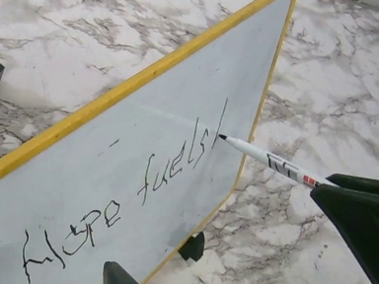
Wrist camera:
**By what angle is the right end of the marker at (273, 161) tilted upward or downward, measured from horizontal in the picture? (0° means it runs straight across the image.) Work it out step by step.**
Ends: right (332, 190); left (219, 134)
Result: 26 deg down

